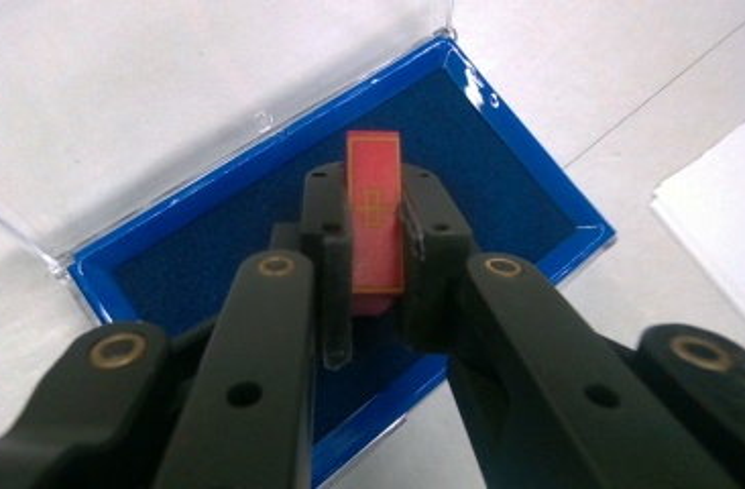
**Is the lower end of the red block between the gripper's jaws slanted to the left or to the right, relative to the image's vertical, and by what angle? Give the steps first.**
Ends: lower [383, 314]; upper [371, 130]
Result: right by 4°

